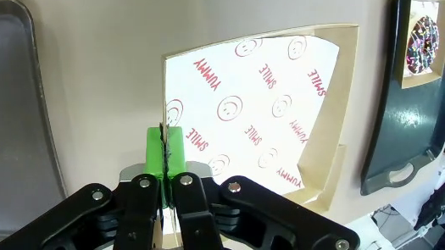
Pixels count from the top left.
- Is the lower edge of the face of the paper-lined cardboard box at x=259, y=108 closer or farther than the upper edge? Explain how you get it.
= Normal (right, down, forward): x=0.39, y=0.48, z=-0.78
Result: Farther
